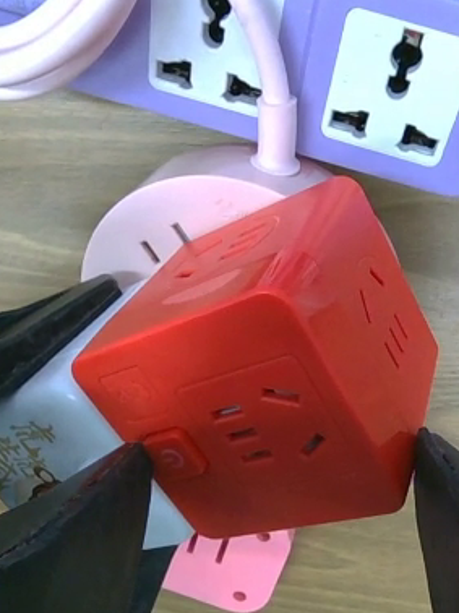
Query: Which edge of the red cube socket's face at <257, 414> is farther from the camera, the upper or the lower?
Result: the lower edge
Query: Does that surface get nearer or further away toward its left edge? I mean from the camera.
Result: further away
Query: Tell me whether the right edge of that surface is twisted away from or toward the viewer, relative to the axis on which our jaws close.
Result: toward the viewer
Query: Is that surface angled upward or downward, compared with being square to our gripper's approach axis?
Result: upward
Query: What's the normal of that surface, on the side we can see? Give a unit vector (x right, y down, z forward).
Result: x=-0.28, y=0.51, z=-0.81
